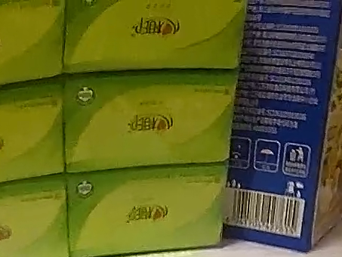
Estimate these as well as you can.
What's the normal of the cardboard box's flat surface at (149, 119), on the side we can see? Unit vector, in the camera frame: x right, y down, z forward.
[0.13, 0.20, -0.97]

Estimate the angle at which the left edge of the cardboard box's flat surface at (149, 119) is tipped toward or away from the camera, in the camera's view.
toward the camera by 6 deg

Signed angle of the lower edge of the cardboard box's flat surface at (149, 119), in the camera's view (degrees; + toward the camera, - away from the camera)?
-11

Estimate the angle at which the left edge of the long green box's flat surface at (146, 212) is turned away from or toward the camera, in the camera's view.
toward the camera by 6 deg

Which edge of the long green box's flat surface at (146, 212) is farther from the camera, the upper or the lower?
the lower edge

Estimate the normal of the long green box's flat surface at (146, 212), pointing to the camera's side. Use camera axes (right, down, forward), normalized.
[0.13, 0.17, -0.98]

